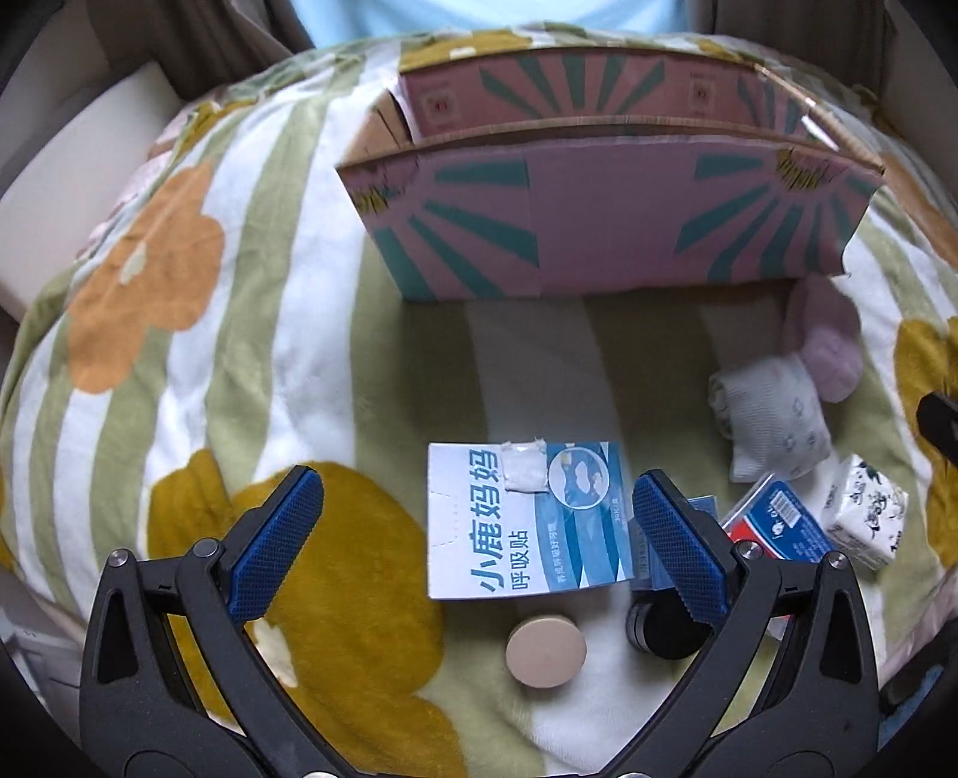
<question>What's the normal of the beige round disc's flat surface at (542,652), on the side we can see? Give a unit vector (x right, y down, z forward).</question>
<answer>x=-0.12, y=-0.41, z=-0.91</answer>
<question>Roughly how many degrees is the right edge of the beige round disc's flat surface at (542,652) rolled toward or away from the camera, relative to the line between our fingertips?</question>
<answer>7° toward</answer>
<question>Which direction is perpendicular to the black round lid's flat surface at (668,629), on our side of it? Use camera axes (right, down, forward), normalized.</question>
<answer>x=-0.15, y=-0.49, z=-0.86</answer>
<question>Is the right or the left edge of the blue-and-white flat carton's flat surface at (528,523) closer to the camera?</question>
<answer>Left</answer>
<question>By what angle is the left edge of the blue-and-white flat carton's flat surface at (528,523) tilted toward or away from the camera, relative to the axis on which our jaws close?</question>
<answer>6° toward</answer>
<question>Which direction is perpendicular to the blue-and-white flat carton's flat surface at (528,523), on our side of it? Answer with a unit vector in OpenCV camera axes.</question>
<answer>x=0.11, y=-0.46, z=-0.88</answer>
